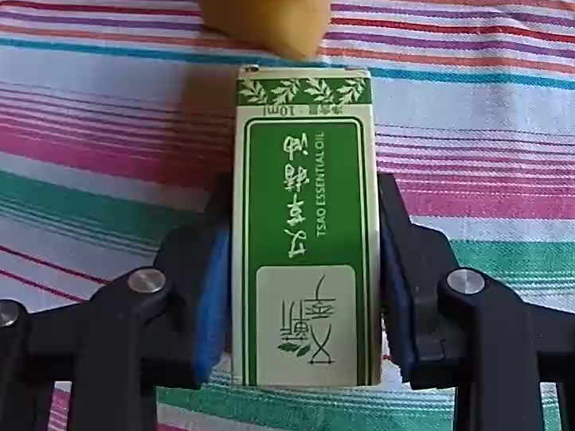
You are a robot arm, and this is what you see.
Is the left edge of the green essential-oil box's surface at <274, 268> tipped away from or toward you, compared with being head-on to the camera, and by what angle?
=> away by 4 degrees
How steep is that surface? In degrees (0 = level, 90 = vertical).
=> 5 degrees
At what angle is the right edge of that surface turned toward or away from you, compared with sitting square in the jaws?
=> toward by 1 degree
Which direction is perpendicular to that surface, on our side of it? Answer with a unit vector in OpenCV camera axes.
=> (-0.04, -0.09, -1.00)
